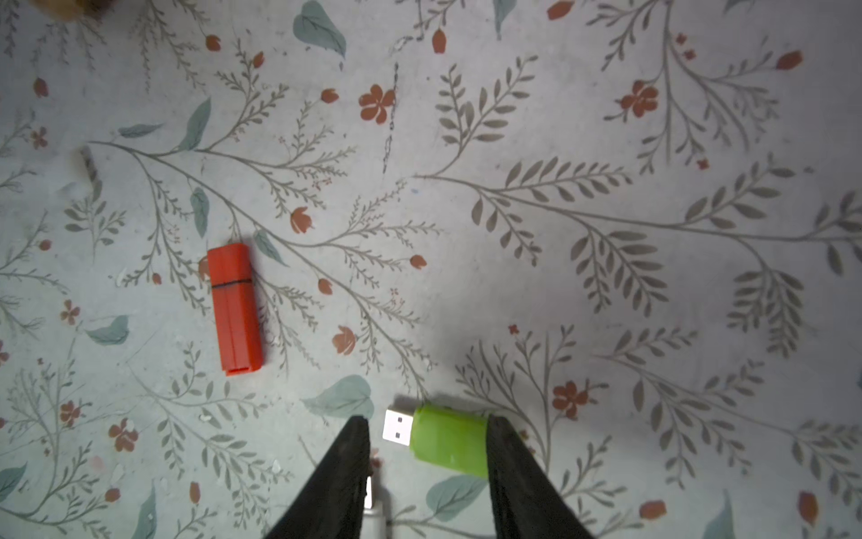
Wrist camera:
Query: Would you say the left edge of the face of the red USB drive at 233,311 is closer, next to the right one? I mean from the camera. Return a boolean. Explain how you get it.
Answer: Normal (right, down, forward): (-0.14, -0.01, -0.99)
Result: false
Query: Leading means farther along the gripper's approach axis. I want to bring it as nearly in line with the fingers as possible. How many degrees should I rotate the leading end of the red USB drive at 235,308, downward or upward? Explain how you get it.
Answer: Ends: upper 227,243; lower 242,374
Axis, lower to upper (right, down, forward): (-0.15, -0.99, 0.02)
Fingers: (0.00, -0.46, 0.89)
Result: turn it down by 61°
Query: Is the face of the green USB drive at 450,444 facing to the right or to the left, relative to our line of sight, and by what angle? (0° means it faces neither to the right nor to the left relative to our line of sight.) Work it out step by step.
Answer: Normal (right, down, forward): (-0.09, -0.02, -1.00)
Result: left by 2°
